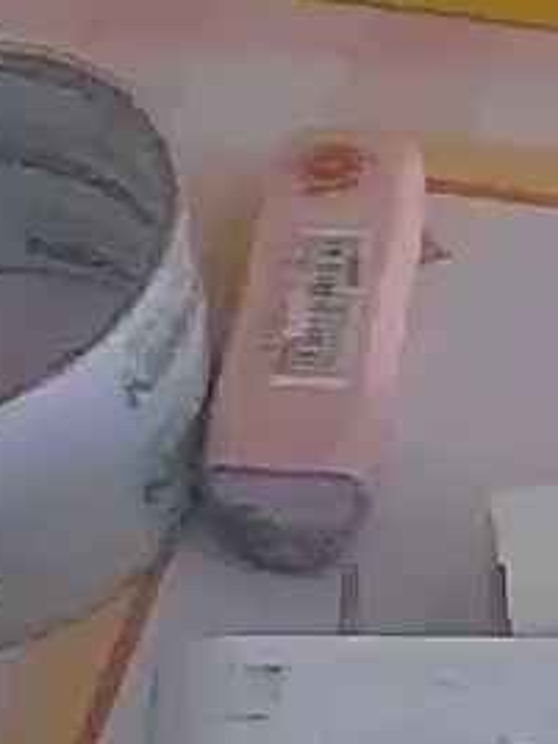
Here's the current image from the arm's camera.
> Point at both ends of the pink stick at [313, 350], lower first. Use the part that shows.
[260, 565] and [367, 135]
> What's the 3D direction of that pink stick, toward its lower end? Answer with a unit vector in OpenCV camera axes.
(-0.21, 0.80, -0.56)
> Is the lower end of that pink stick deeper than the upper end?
nope
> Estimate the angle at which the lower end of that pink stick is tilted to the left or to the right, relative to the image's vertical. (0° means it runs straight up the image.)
to the left by 14°
